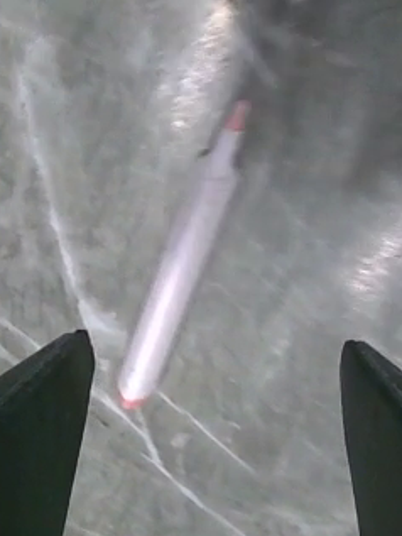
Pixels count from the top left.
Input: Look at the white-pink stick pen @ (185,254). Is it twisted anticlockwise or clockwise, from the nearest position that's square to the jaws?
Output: Clockwise
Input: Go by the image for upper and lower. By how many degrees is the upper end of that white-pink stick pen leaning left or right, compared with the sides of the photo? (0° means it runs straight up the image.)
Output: Right by 21°
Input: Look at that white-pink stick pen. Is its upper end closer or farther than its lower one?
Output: Closer
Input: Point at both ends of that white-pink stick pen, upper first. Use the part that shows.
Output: (244,101) and (127,408)
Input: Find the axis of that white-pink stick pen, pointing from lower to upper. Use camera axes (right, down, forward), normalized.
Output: x=0.32, y=-0.80, z=-0.50
